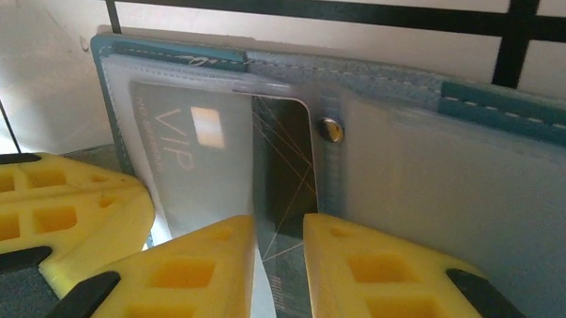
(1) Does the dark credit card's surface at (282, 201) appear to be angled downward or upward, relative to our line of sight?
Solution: down
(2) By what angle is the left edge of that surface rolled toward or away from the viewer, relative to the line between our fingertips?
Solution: 28 degrees away
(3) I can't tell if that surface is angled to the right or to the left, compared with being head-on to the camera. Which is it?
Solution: left
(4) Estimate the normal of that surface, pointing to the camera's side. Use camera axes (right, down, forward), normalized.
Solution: [-0.46, 0.50, -0.73]
